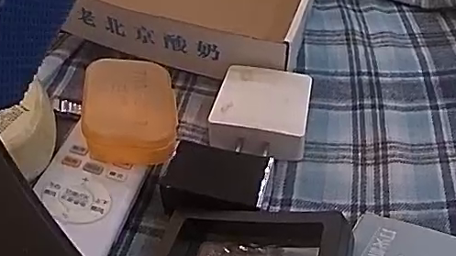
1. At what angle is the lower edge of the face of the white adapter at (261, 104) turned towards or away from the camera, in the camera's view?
45 degrees towards
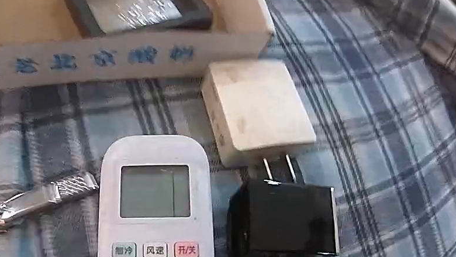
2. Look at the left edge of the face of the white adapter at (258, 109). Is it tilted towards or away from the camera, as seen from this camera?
towards
